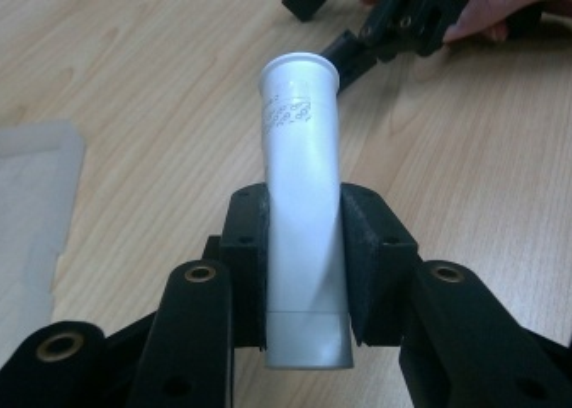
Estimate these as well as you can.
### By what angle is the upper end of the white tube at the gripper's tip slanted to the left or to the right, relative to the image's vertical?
3° left

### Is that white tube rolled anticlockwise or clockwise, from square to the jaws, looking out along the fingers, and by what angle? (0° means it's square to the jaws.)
2° anticlockwise

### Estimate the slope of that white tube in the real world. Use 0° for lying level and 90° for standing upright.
12°

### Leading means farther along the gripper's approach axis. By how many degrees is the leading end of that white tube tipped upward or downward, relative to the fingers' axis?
52° up

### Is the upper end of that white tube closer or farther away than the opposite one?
Farther away

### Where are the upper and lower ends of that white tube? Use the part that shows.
x=294, y=53 and x=313, y=368

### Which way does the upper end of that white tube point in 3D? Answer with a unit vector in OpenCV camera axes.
(-0.04, -0.94, 0.35)

